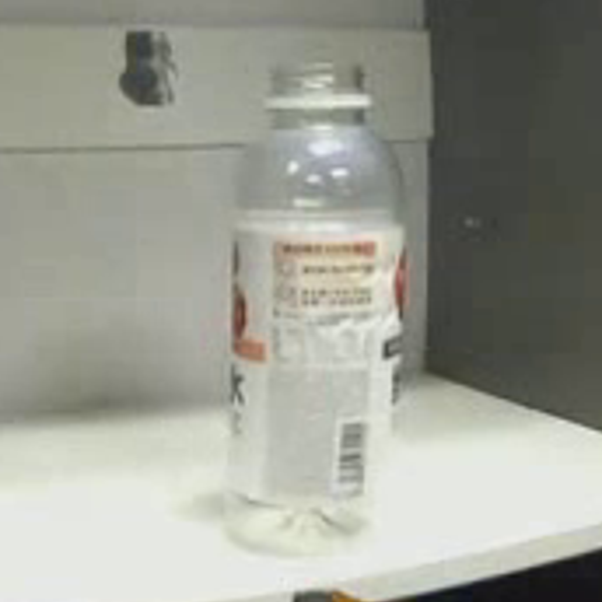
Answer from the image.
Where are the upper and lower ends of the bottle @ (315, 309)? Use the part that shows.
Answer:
(319, 64) and (299, 554)
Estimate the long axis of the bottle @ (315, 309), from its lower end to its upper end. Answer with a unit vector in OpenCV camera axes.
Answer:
[0.02, -0.99, -0.11]
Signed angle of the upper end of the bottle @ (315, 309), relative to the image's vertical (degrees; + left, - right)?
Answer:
-2
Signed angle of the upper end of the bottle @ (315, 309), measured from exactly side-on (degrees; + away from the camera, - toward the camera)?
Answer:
-7
